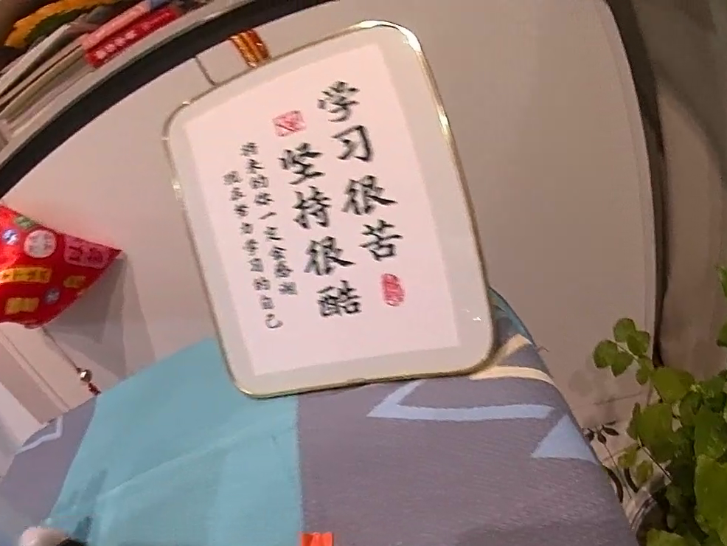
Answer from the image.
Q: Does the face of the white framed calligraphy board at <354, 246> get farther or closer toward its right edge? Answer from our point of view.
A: closer
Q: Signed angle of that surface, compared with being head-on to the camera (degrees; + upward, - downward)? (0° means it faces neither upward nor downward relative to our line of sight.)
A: 0
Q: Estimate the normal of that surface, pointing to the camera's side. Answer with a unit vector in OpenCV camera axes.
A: x=-0.32, y=0.05, z=-0.95
